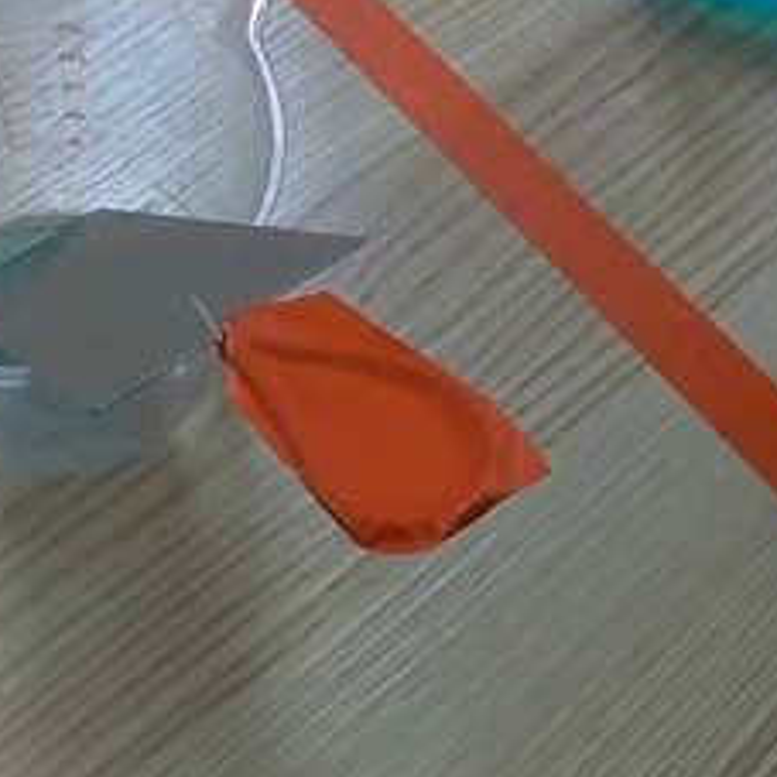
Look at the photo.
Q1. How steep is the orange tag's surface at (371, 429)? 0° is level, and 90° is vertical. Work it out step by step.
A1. Normal (right, down, forward): x=-0.32, y=-0.67, z=-0.67
Up: x=0.13, y=-0.37, z=-0.92
Result: 35 degrees

